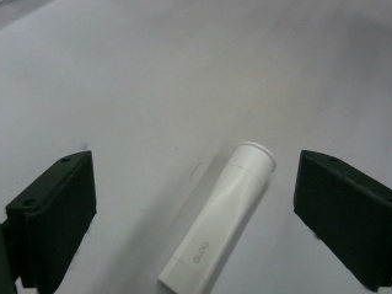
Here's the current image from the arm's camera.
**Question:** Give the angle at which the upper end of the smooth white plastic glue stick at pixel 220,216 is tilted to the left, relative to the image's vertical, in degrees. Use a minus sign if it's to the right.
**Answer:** -31

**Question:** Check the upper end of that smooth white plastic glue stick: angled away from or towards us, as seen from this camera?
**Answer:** away from us

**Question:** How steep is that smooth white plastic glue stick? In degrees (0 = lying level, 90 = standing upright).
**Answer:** 3 degrees

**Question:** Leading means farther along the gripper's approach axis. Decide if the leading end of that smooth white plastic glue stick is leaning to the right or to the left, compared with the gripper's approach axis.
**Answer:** to the right

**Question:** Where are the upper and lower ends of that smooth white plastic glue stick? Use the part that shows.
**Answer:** 262,146 and 175,292

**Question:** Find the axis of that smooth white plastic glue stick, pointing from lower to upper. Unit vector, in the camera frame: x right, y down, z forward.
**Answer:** [0.52, -0.70, 0.49]

